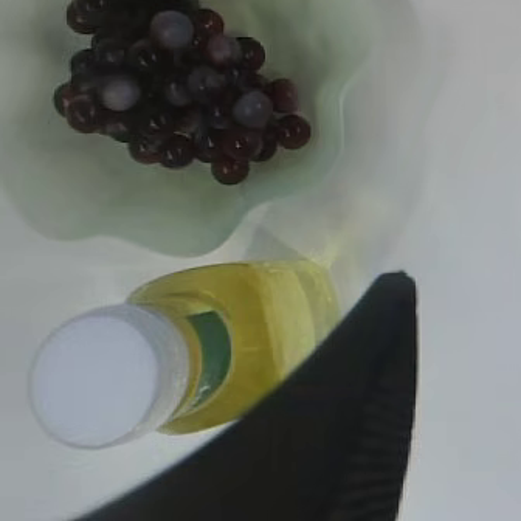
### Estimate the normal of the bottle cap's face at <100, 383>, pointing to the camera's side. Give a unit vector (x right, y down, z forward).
x=-0.27, y=0.00, z=-0.96

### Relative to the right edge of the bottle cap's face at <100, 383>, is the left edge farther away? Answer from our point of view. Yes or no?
Yes

